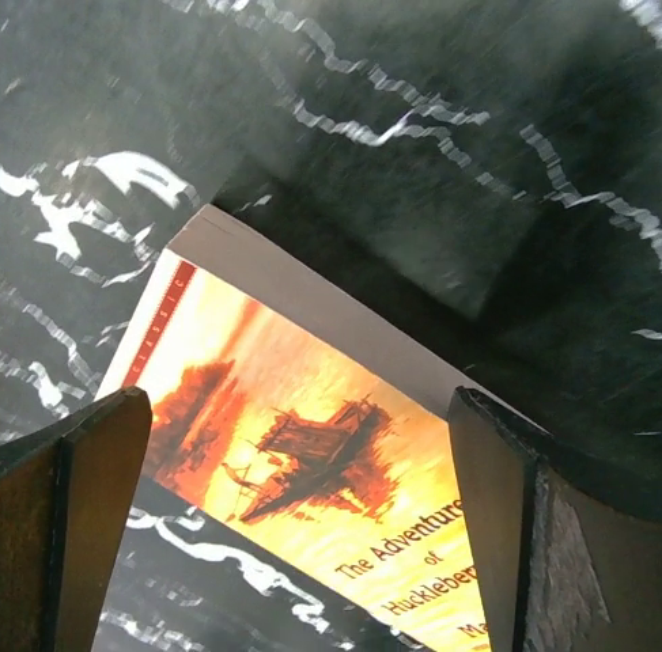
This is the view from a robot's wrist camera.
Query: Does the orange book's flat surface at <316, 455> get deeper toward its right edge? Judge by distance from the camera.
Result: No
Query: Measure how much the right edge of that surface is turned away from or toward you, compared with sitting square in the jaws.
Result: 15 degrees toward
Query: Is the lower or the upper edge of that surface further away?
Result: Lower
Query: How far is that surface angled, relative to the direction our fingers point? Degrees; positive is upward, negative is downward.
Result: 13
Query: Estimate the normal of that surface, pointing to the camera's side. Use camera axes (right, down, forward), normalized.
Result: x=-0.23, y=0.58, z=-0.78
